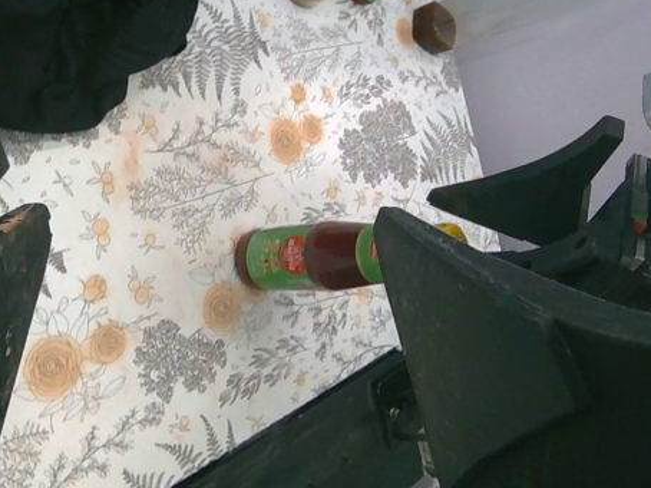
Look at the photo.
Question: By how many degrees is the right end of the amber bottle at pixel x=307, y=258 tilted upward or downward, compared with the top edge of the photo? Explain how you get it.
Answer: Ends: right x=380, y=255; left x=236, y=260
Result: 2 degrees upward

